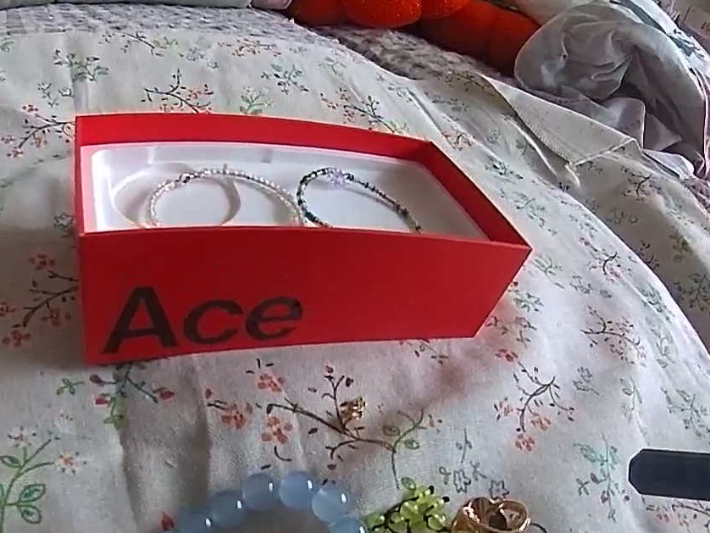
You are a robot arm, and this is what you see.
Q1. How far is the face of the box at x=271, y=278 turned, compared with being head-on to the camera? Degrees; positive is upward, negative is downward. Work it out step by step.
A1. Normal (right, down, forward): x=0.38, y=0.65, z=-0.66
Result: -43

